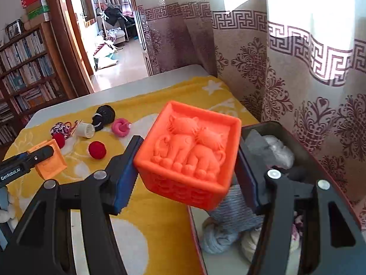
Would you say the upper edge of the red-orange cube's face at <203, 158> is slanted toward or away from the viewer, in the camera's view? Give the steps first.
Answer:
Normal (right, down, forward): (-0.02, -0.59, -0.81)
Result: away from the viewer
